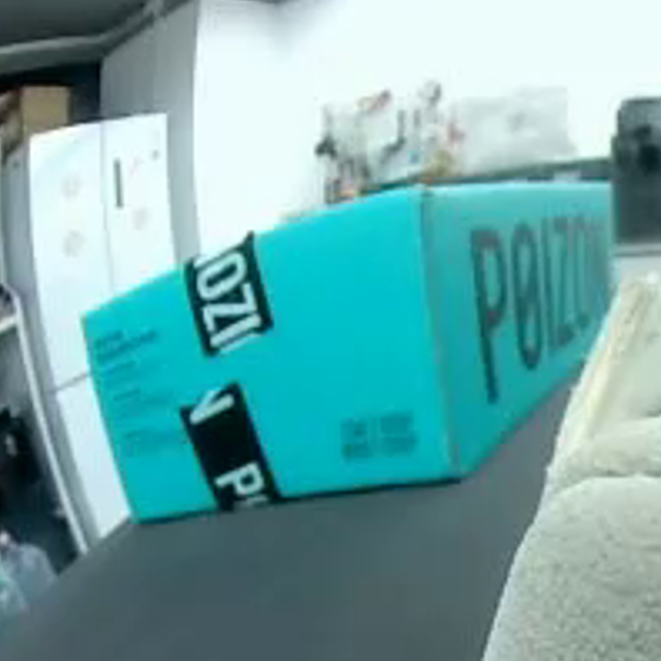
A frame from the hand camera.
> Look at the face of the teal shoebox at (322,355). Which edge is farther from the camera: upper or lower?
the lower edge
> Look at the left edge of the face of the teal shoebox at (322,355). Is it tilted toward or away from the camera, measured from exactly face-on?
away from the camera
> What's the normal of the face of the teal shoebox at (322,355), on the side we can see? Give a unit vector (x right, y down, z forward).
[-0.51, 0.22, -0.83]
